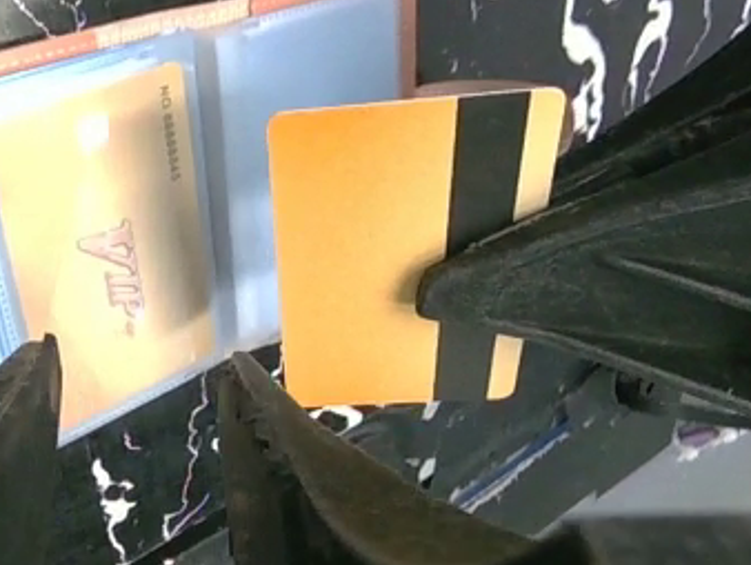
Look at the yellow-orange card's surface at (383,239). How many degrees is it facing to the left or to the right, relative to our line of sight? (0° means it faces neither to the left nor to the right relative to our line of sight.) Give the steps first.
Normal (right, down, forward): [0.15, 0.59, -0.79]
Result: 11° right

